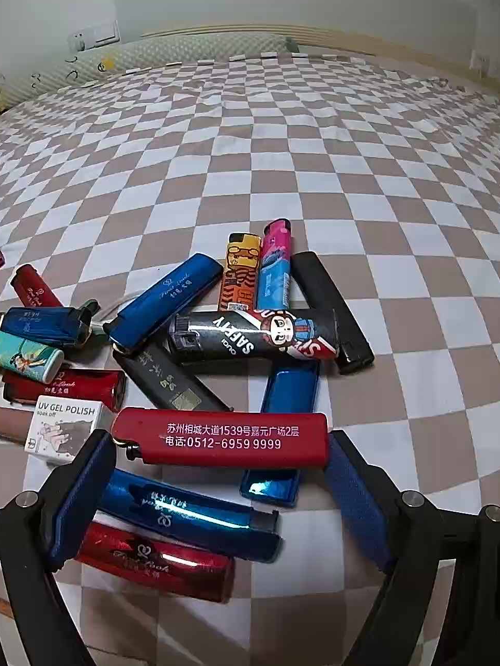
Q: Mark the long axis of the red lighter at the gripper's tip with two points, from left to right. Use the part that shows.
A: x=110, y=433 and x=329, y=441
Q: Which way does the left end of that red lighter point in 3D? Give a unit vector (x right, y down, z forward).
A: x=-1.00, y=-0.03, z=-0.06
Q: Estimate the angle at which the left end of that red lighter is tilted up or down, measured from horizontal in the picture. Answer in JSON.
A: {"direction": "up", "degrees": 2}
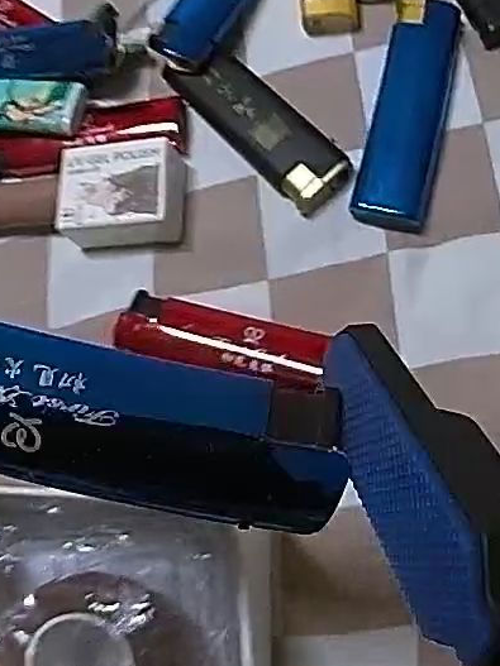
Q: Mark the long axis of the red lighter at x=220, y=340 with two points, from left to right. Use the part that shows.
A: x=114, y=318 and x=326, y=360
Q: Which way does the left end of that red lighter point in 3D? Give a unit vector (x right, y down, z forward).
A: x=-0.94, y=-0.19, z=0.28
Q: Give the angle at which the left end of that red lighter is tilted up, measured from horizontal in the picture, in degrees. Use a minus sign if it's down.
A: 11
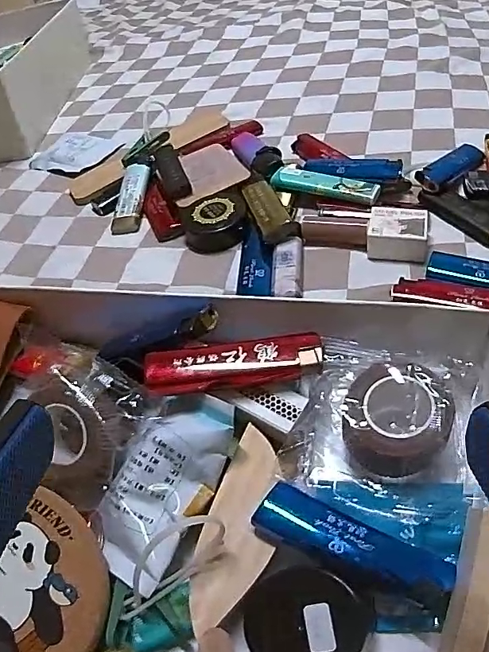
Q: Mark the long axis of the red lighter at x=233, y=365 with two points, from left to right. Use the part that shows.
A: x=142, y=376 and x=323, y=351
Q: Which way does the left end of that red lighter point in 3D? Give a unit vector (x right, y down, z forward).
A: x=-0.99, y=0.15, z=0.04
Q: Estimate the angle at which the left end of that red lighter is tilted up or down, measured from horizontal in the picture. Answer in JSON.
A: {"direction": "down", "degrees": 8}
